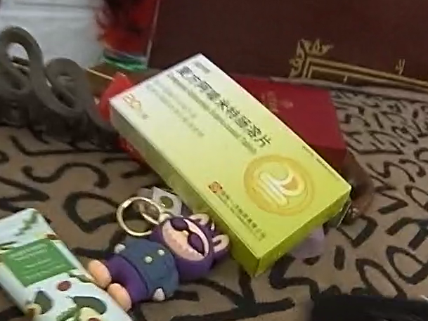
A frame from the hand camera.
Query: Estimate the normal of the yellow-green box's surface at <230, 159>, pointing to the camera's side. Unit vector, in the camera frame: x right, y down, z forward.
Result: (0.11, -0.62, -0.77)
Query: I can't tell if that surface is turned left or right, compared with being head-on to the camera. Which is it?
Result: Right.
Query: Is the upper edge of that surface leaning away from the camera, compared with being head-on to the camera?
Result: Yes.
